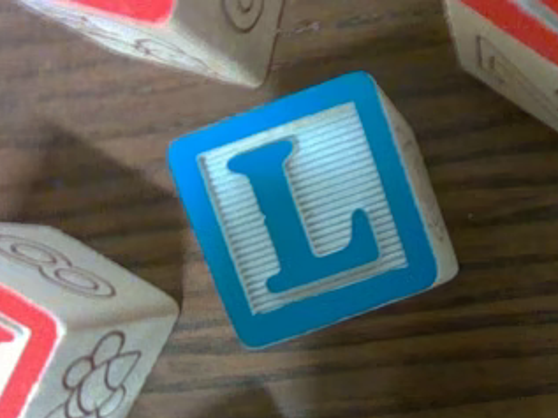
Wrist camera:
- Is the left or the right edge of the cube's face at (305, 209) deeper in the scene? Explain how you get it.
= Normal (right, down, forward): (-0.37, -0.07, -0.93)
Result: Left.
